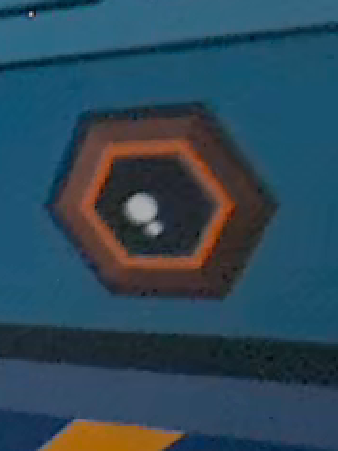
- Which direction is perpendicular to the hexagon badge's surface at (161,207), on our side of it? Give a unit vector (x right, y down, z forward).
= [-0.59, 0.51, -0.63]
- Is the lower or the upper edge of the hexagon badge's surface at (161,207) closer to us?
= the upper edge
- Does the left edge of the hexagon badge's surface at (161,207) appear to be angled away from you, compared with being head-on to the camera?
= yes
